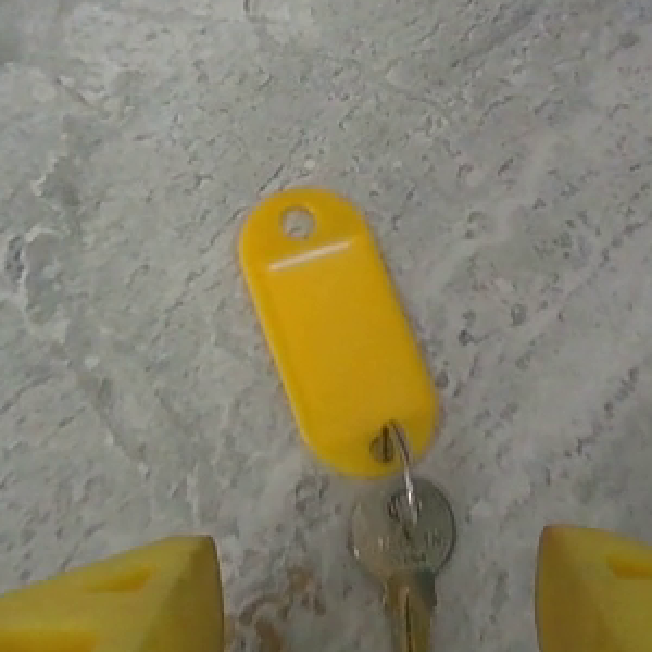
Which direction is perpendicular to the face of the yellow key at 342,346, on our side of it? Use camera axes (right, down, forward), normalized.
(0.10, -0.26, -0.96)
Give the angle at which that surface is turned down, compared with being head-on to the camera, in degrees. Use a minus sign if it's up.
-14
